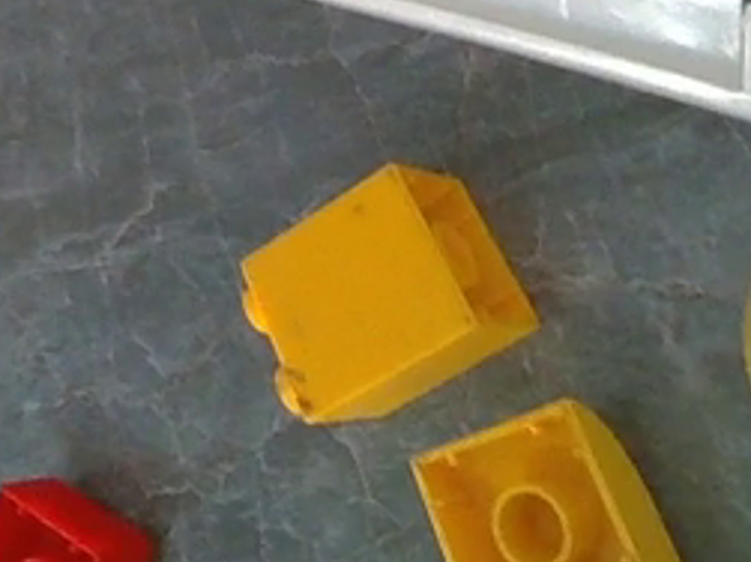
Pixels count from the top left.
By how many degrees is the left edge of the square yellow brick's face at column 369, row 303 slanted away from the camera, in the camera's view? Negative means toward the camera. 26
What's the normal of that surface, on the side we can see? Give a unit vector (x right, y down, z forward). [-0.44, -0.02, -0.90]
